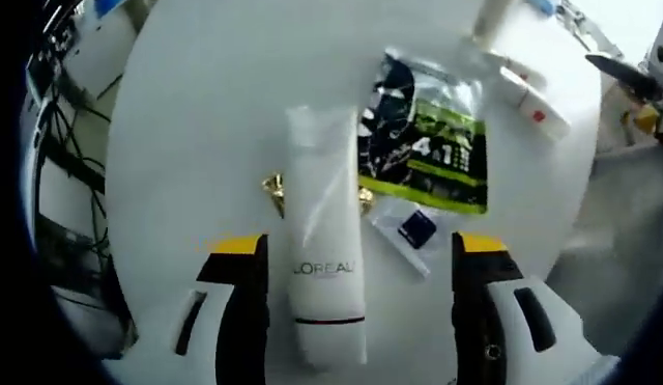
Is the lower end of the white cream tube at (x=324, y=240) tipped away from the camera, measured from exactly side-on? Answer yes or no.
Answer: No
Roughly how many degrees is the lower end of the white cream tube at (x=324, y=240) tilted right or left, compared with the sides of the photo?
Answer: 4° right
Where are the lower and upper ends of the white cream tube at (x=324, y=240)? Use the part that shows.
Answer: (x=337, y=367) and (x=321, y=107)
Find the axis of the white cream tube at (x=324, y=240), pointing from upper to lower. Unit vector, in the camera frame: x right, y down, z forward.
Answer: (0.05, 0.93, -0.37)
